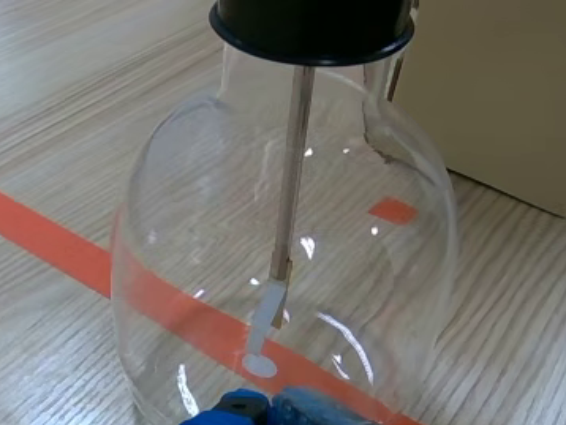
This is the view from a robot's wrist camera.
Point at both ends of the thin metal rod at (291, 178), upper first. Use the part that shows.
(305, 66) and (278, 280)
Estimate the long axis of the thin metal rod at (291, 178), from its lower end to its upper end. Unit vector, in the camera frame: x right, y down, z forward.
(0.11, -0.94, -0.32)
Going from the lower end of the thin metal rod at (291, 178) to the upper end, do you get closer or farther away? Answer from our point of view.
Closer
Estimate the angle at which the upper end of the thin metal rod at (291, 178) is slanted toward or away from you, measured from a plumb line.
Away by 16°
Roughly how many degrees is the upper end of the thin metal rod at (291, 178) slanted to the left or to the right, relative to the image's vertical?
Right by 7°
